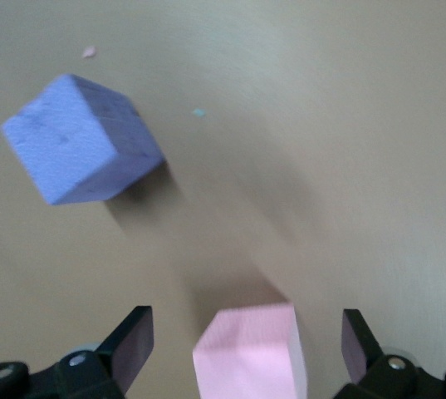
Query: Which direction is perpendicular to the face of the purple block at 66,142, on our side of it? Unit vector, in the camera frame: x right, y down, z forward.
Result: [-0.24, 0.07, -0.97]
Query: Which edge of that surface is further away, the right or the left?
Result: the left edge
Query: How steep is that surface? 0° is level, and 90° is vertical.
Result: 2 degrees
